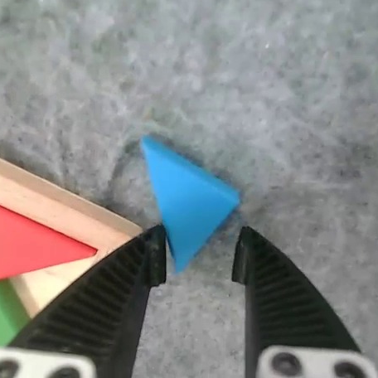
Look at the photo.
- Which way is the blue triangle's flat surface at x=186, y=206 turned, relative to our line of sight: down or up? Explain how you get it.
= Normal (right, down, forward): [0.01, 0.25, -0.97]
Result: down
